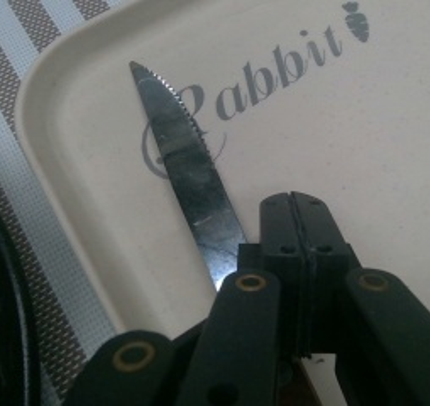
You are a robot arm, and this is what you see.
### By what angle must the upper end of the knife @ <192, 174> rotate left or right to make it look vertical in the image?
turn it 24 deg right

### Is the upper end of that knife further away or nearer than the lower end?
further away

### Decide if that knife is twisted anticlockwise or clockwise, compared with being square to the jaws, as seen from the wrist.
anticlockwise

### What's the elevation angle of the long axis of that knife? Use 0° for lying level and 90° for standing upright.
2 deg

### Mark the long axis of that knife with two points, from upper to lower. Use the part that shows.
<141, 59> and <238, 279>

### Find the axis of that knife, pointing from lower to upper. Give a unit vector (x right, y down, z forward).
[-0.38, -0.84, 0.38]

